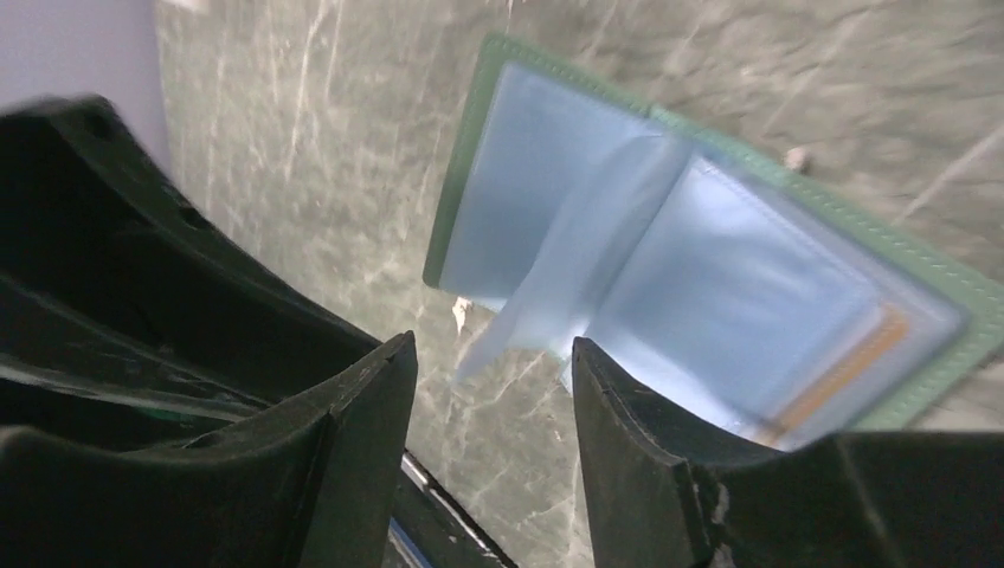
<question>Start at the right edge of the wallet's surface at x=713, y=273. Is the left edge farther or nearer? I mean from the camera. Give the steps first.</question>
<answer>Normal (right, down, forward): (-0.70, 0.20, -0.69)
Result: farther</answer>
